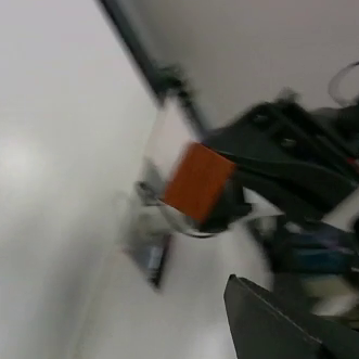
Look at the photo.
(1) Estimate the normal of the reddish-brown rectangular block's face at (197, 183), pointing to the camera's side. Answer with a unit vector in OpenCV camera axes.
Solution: (0.07, -0.01, -1.00)
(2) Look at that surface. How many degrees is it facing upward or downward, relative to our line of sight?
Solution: 0 deg
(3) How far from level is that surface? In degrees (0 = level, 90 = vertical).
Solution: 62 deg
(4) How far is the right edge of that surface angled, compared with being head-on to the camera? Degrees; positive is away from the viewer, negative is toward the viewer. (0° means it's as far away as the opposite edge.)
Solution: 6
